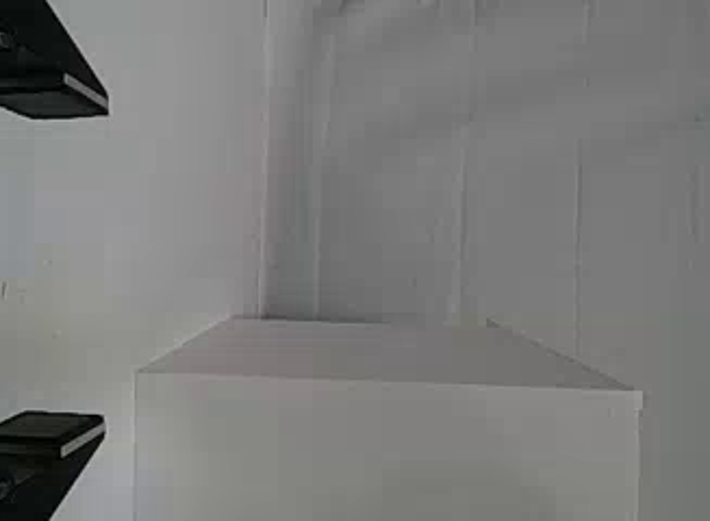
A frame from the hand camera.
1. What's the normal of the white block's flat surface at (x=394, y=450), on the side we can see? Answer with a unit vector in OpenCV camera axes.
x=0.03, y=0.01, z=-1.00
